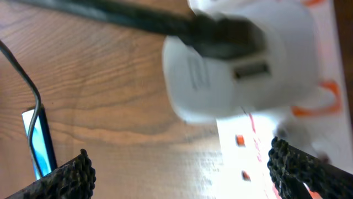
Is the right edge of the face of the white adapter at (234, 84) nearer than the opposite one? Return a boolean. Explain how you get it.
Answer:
Normal (right, down, forward): x=-0.49, y=0.19, z=-0.85
Result: True
